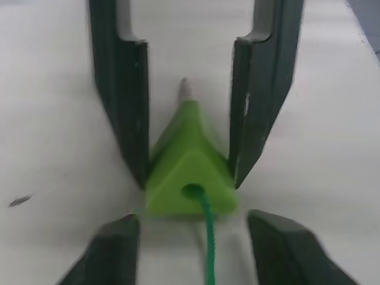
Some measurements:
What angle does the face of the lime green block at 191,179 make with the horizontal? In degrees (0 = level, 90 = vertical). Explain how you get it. Normal (right, down, forward): (0.06, 0.50, -0.86)
Up: (0.05, -0.66, -0.75)
Result: 71 degrees.
